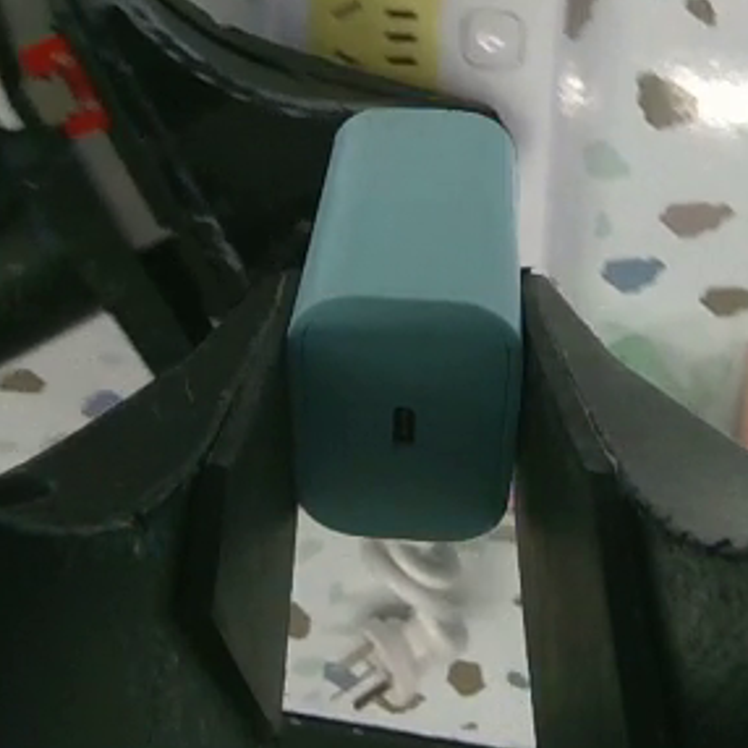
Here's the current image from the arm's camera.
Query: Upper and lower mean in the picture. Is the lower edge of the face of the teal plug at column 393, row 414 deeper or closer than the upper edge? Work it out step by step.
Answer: Normal (right, down, forward): x=-0.10, y=0.60, z=-0.80
Result: deeper
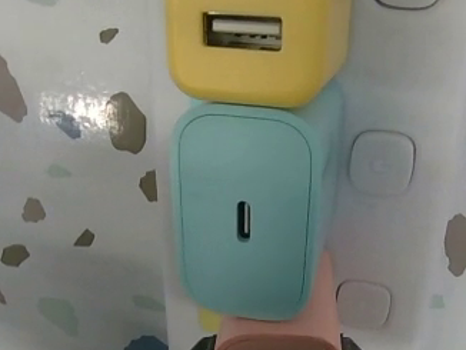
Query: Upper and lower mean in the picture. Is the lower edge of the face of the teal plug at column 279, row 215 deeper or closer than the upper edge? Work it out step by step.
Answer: Normal (right, down, forward): x=-0.17, y=0.36, z=-0.92
Result: deeper
